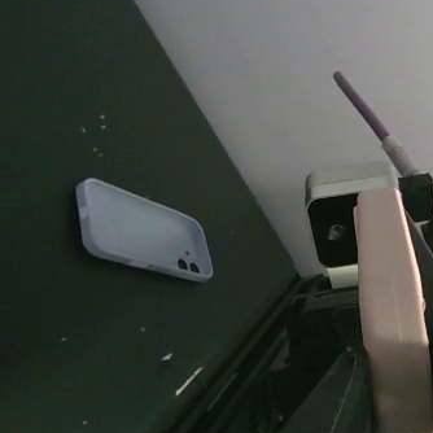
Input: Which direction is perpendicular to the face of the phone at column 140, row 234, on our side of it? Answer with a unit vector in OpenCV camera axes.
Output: x=0.79, y=-0.41, z=-0.45
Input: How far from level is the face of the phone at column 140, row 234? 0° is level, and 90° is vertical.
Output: 3 degrees.
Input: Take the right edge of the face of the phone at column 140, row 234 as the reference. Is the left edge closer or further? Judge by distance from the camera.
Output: Closer.
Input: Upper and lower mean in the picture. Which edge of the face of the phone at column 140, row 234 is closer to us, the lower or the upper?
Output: The lower edge.
